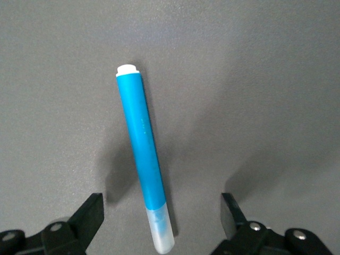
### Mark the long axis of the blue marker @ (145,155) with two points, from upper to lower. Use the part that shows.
(124,64) and (167,252)

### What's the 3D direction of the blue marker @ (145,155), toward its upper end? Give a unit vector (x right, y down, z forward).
(-0.19, -0.97, -0.17)

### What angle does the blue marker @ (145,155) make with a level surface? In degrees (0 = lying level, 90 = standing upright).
1 degree

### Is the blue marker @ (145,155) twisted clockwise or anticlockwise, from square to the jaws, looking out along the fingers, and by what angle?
10 degrees anticlockwise

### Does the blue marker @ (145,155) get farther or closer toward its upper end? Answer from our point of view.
Closer

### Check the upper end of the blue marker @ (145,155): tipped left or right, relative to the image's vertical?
Left

